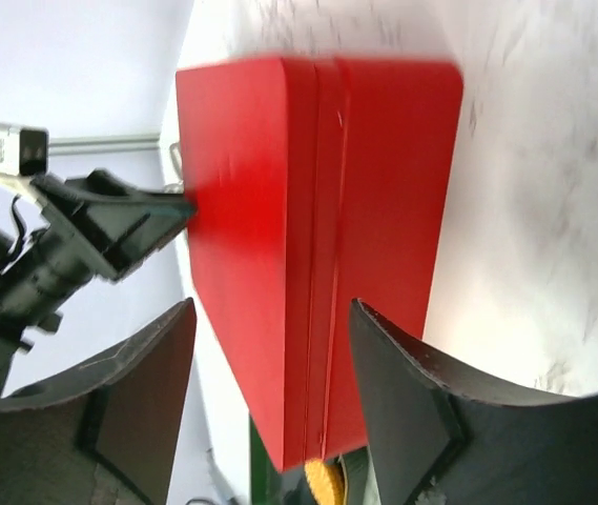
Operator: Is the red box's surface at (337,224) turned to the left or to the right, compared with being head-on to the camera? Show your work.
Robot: Normal (right, down, forward): (0.41, 0.35, -0.84)
Result: right
